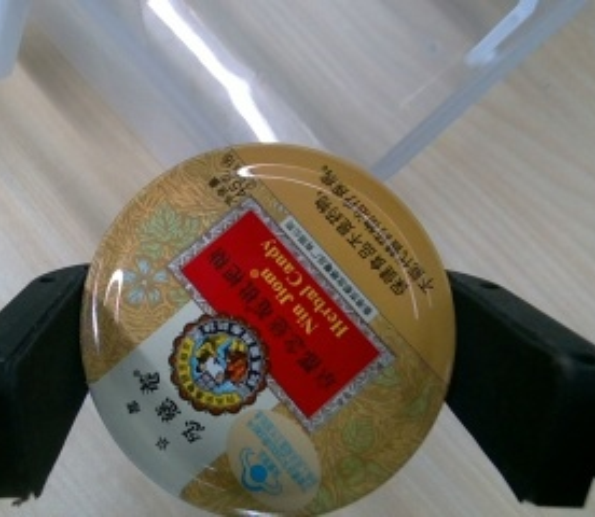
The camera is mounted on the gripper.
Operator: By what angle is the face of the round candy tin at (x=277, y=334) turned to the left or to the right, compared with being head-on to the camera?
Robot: 6 degrees right
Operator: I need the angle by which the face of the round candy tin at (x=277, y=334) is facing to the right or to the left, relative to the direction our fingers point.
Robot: 2 degrees left
